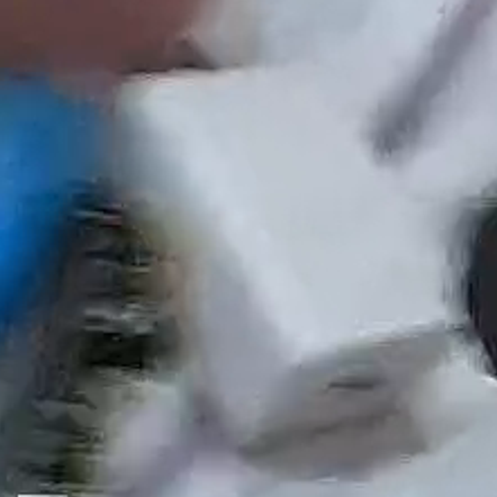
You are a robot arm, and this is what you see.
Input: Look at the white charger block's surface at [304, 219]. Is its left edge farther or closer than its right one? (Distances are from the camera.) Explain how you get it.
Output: Normal (right, down, forward): (0.44, -0.60, -0.67)
Result: Closer.
